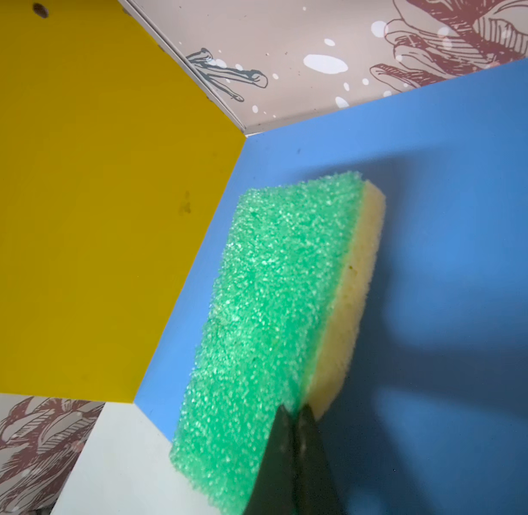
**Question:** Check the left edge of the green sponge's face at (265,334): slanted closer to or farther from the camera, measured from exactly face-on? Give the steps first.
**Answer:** Normal (right, down, forward): x=-0.64, y=-0.34, z=-0.69
Result: farther

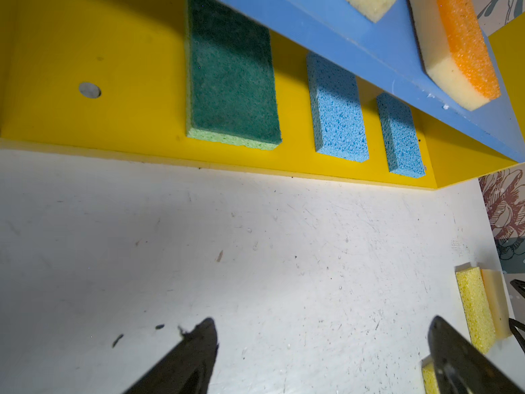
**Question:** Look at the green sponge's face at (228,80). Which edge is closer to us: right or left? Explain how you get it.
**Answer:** Normal (right, down, forward): x=0.42, y=-0.25, z=-0.88
Result: left

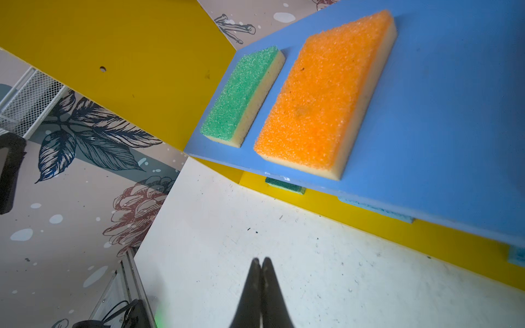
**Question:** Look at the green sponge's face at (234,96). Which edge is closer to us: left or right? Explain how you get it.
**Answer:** Normal (right, down, forward): x=-0.61, y=-0.43, z=-0.67
Result: right

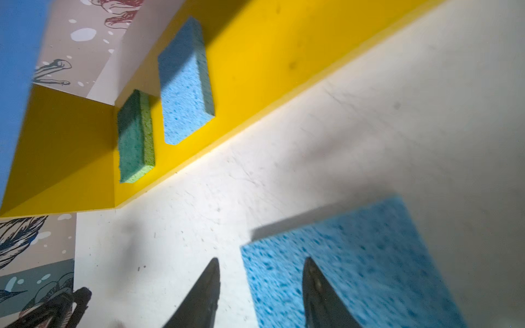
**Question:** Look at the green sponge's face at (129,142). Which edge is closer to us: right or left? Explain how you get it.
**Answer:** Normal (right, down, forward): x=-0.55, y=-0.08, z=-0.83
Result: right

